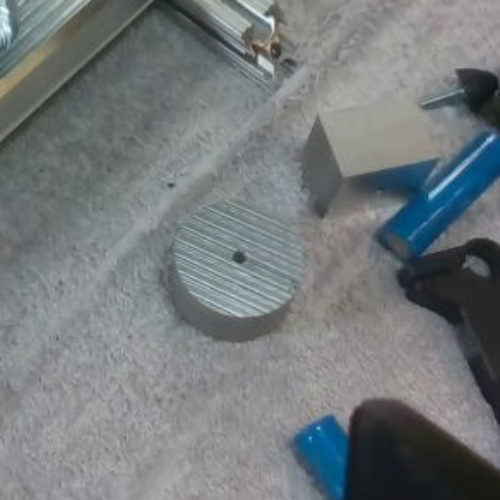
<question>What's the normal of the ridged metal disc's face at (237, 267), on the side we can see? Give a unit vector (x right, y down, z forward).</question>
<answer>(0.12, -0.38, -0.92)</answer>
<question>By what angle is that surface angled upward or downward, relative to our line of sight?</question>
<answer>up by 22 degrees</answer>
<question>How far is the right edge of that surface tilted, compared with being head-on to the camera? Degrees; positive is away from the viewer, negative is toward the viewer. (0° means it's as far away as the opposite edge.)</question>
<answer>6</answer>
